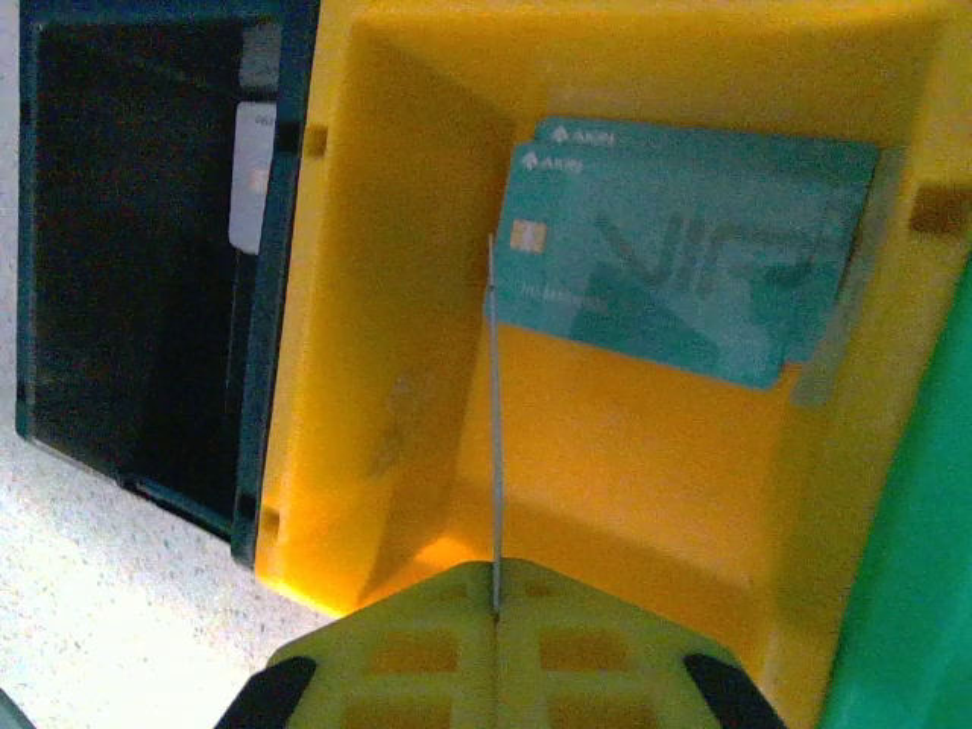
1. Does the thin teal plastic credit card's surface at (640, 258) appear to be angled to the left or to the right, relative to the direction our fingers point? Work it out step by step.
Normal (right, down, forward): [-0.47, 0.12, -0.87]
Fingers: [0.01, -0.43, 0.90]
Result: Left.
